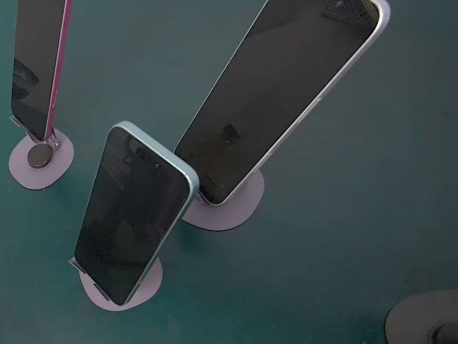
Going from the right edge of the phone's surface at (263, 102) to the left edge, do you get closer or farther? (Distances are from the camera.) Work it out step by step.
Normal (right, down, forward): (-0.58, 0.12, -0.81)
Result: Farther
